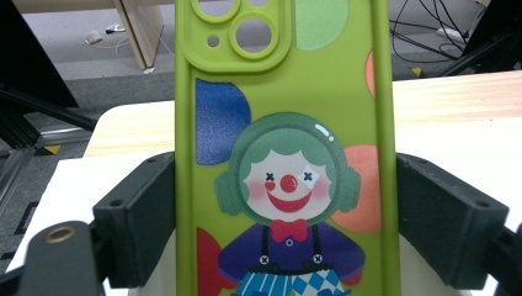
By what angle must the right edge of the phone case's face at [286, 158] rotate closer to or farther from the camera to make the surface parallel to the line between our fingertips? 0°.
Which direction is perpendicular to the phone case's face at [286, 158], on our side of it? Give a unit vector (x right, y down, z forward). x=0.00, y=-0.01, z=-1.00
